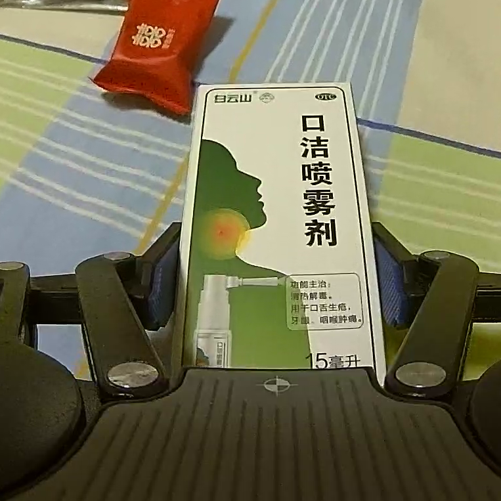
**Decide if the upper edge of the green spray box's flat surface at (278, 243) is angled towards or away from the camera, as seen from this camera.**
Away.

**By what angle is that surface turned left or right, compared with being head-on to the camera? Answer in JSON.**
{"direction": "left", "degrees": 2}

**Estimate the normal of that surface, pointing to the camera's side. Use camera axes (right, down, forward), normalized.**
(-0.08, -0.43, -0.90)

